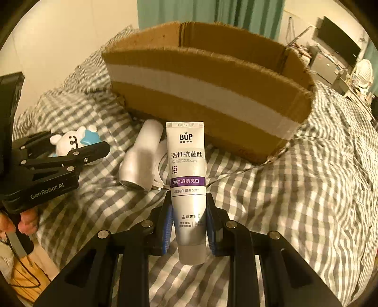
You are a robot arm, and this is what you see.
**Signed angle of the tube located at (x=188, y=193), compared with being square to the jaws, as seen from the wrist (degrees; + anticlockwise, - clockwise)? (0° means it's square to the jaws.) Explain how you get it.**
Ends: upper (x=183, y=121); lower (x=194, y=264)
Axis, lower to upper (right, down, forward): x=-0.08, y=-0.99, z=0.09
Fingers: x=0.00, y=-0.22, z=0.98
Result: 5

